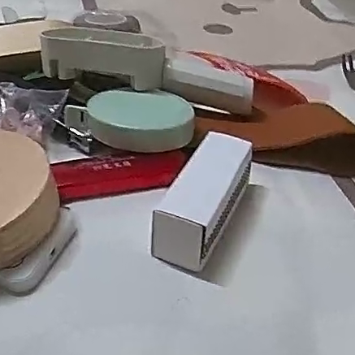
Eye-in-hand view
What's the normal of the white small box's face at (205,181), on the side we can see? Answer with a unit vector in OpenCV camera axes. (0.04, -0.86, -0.51)
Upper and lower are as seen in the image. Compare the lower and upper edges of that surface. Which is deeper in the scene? Upper.
